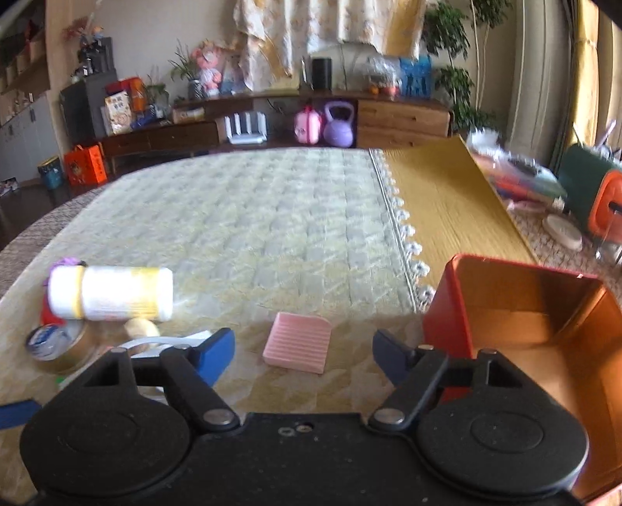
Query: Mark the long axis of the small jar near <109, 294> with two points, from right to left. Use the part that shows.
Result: <173, 292> and <48, 295>
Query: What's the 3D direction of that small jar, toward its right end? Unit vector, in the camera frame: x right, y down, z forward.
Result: (0.91, -0.01, 0.42)
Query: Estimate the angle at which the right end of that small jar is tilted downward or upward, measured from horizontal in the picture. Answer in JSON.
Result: {"direction": "up", "degrees": 1}
